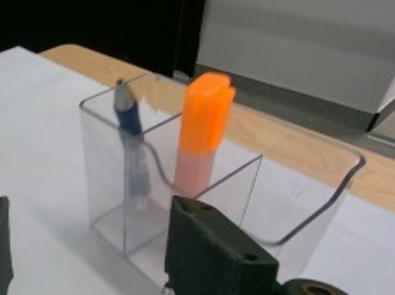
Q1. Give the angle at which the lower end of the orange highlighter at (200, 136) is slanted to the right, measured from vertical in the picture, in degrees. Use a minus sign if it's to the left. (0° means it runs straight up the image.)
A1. -13

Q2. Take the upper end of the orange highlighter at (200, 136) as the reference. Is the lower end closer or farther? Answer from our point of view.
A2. Farther.

